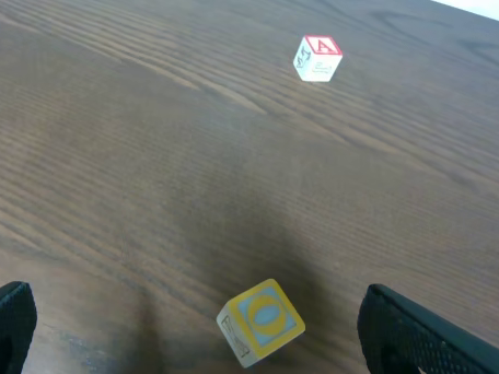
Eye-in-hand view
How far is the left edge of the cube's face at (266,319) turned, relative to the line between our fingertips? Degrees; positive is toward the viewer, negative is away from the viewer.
6

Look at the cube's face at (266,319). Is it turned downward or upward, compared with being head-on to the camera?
upward

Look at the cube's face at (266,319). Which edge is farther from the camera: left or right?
the right edge

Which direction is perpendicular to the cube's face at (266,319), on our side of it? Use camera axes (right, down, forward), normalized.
(0.24, -0.52, -0.82)

